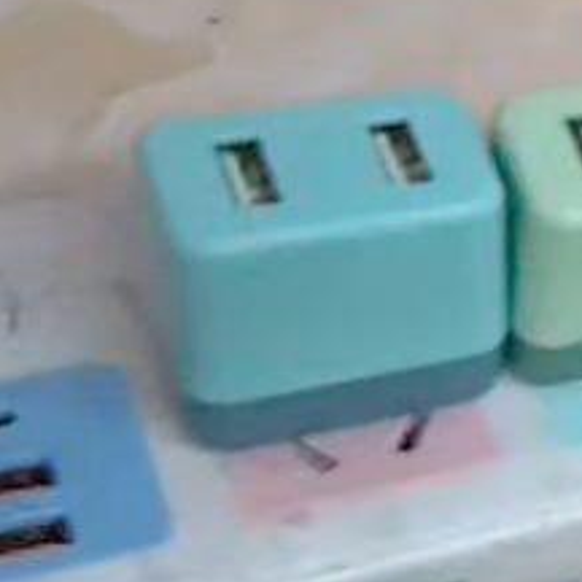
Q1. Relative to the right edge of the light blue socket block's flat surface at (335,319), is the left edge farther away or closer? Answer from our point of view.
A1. closer

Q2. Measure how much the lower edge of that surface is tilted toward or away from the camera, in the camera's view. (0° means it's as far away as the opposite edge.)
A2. 49 degrees away from the camera

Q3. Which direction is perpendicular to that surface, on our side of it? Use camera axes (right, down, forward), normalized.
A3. [0.21, 0.73, -0.65]

